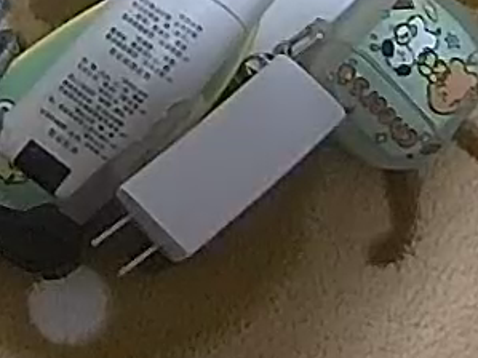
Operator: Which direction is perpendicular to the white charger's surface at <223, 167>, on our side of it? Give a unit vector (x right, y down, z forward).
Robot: (0.20, -0.15, -0.97)
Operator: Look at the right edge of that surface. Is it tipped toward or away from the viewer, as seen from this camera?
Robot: away
